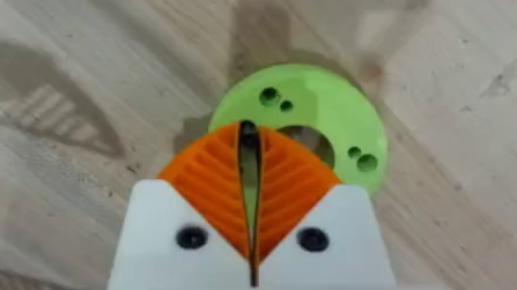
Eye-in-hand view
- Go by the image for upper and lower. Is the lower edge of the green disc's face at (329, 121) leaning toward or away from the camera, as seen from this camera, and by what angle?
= 16° away from the camera
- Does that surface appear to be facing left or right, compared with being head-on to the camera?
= right
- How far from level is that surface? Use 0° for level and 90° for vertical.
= 5°
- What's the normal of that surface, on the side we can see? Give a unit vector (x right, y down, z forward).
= (0.08, 0.33, -0.94)
